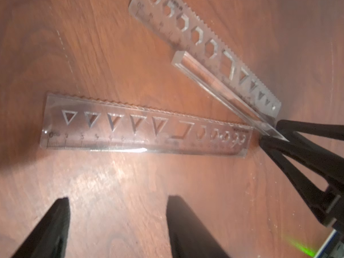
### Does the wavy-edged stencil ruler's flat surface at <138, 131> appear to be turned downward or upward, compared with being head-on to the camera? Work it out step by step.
Normal (right, down, forward): (0.63, 0.31, -0.72)
Result: down

